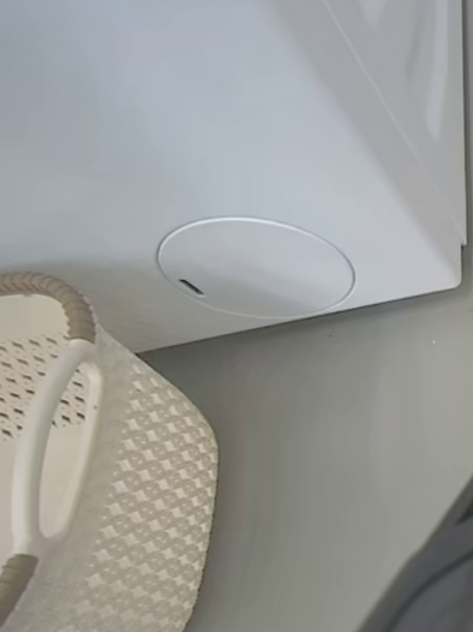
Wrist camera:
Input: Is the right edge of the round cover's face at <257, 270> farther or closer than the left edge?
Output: Closer.
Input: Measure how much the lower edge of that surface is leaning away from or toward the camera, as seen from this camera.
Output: Away by 55 degrees.
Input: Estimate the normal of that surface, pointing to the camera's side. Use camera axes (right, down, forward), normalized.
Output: x=-0.14, y=0.85, z=-0.51
